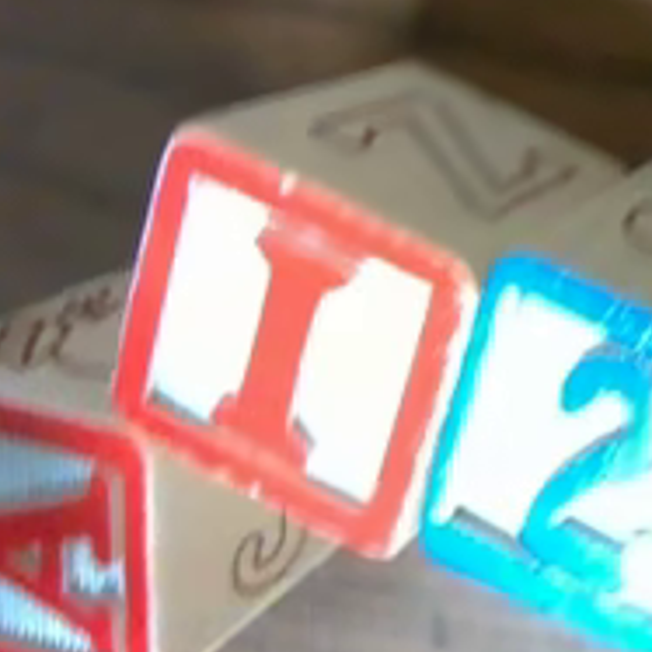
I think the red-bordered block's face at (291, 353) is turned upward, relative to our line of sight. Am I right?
No.
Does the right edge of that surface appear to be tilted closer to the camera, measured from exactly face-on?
Yes.
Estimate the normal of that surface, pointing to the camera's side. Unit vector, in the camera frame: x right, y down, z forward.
(-0.61, 0.34, -0.71)
